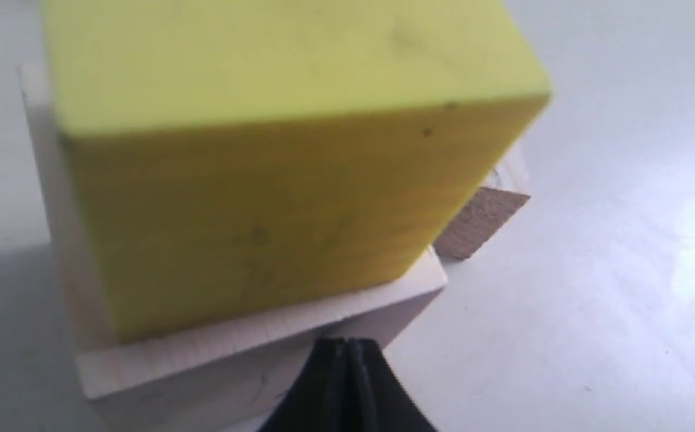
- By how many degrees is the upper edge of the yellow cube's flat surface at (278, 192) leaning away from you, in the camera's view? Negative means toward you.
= -58
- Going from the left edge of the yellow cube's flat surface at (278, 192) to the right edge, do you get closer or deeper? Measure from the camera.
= Deeper
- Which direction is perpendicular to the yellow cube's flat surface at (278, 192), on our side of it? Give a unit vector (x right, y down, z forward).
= x=0.36, y=0.83, z=-0.44
